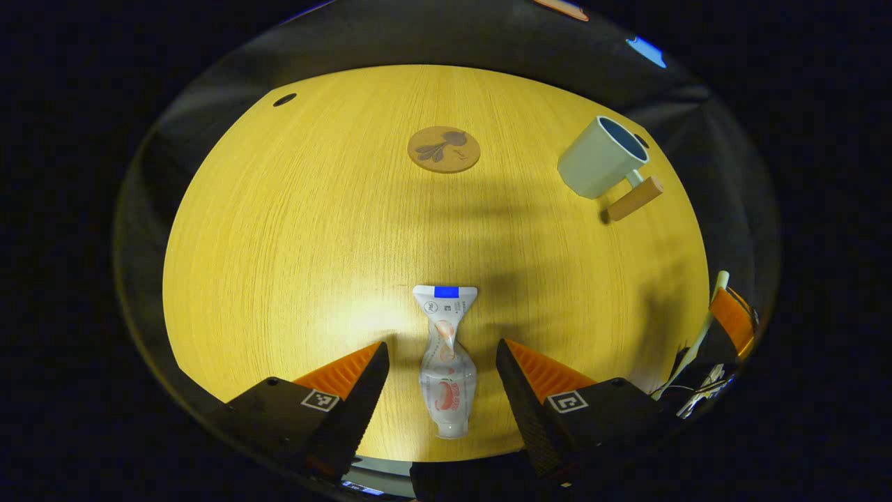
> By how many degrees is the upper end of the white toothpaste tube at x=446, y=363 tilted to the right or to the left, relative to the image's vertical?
left by 3°
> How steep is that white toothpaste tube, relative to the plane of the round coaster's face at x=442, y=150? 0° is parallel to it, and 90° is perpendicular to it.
0°
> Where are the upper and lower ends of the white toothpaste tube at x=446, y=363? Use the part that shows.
x=443, y=285 and x=450, y=438
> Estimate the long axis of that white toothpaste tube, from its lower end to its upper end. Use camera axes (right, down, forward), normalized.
[-0.04, -0.95, 0.30]
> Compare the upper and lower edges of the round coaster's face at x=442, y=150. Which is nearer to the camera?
lower
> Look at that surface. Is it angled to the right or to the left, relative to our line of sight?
right
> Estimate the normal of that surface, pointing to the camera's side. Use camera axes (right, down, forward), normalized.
[0.12, -0.31, -0.95]
